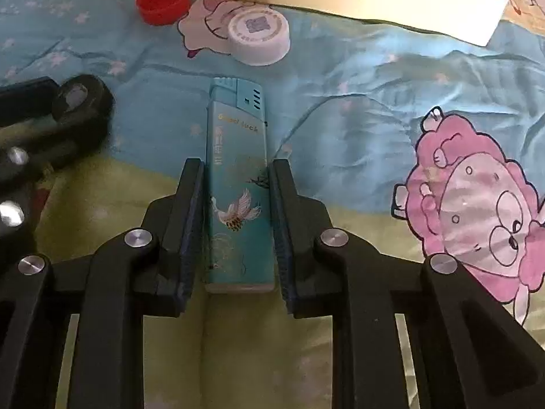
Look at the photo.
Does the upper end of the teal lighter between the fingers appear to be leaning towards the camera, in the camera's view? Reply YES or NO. NO
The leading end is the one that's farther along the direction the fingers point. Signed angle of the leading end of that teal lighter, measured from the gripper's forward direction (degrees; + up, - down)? 33
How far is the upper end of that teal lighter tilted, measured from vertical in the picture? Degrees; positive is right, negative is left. -2
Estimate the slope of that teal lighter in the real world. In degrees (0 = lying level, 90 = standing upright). 2°
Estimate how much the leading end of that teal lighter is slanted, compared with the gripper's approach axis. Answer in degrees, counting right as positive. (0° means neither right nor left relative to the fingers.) -2
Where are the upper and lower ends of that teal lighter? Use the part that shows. (236, 76) and (242, 293)
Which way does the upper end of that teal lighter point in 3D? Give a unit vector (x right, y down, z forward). (-0.07, -0.93, 0.36)
